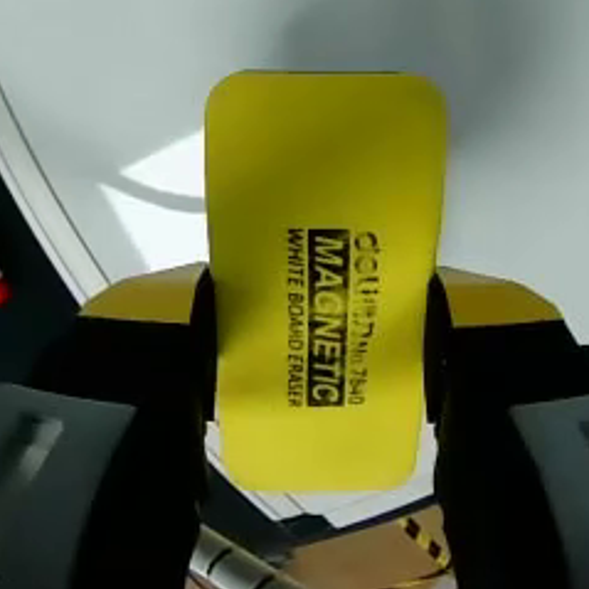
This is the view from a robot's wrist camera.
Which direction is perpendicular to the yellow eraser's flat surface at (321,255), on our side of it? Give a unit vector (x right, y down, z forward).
x=-0.03, y=0.40, z=-0.92
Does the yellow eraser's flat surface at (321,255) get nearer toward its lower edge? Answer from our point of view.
No
